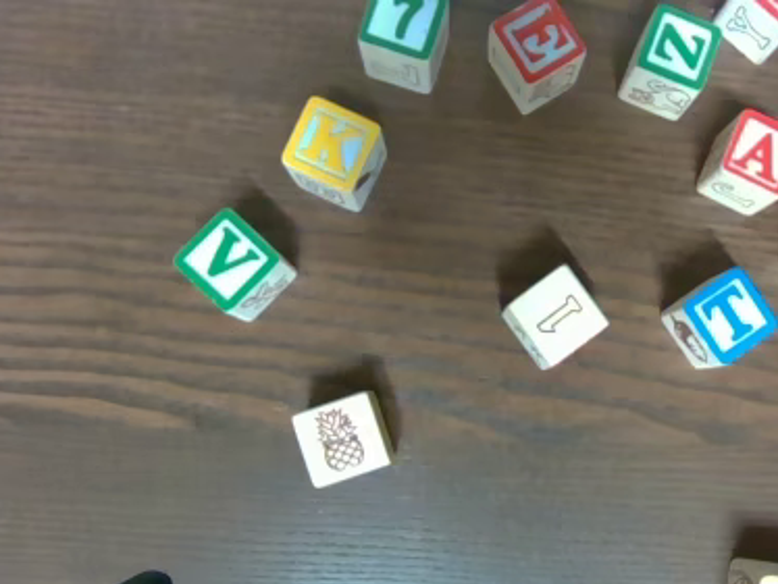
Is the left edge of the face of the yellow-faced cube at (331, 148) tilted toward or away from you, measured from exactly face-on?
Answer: Away from me
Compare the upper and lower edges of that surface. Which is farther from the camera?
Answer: The upper edge
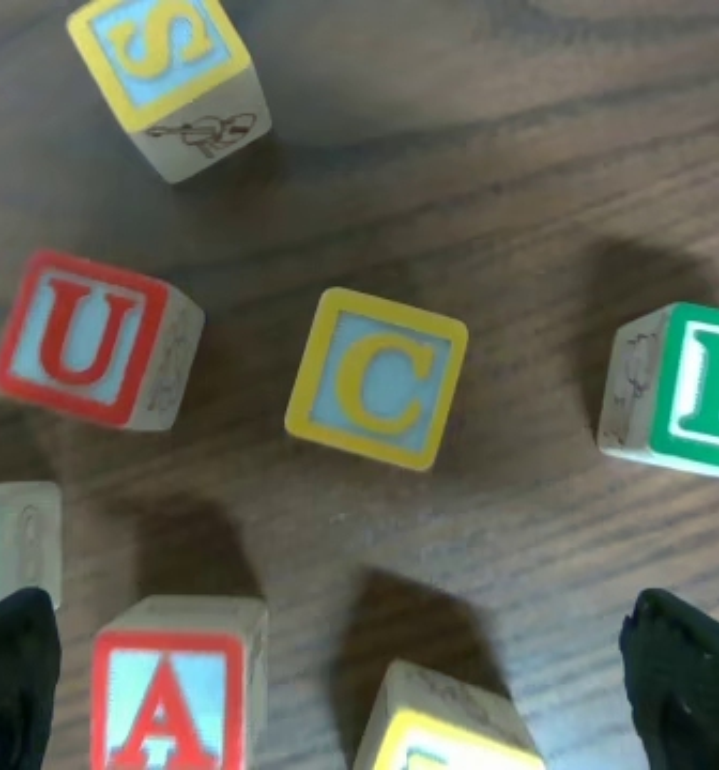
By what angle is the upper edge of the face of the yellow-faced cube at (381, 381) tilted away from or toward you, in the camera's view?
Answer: 4° away from me
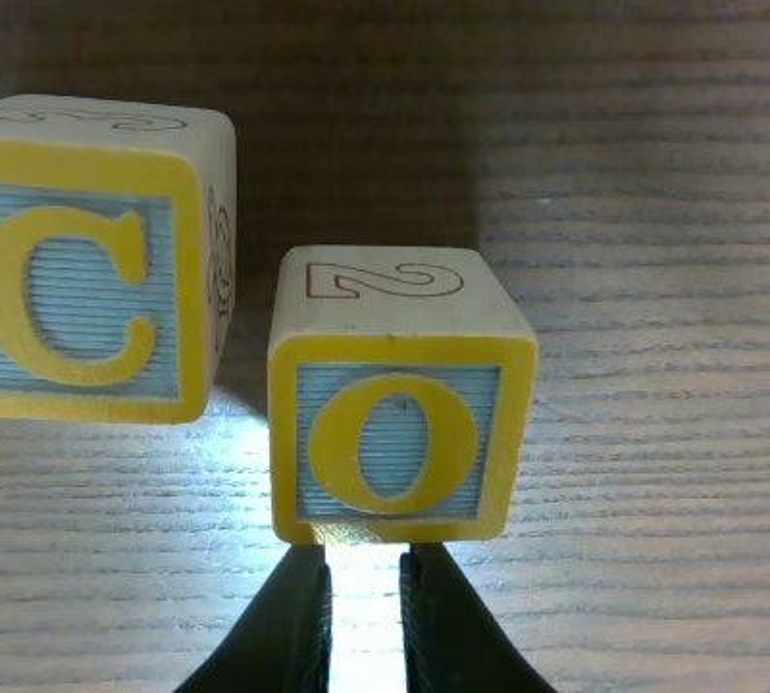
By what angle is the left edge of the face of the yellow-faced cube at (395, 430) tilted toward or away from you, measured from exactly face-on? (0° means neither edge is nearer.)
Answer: 6° toward me
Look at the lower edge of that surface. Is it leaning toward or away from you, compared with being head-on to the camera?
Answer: Away from me
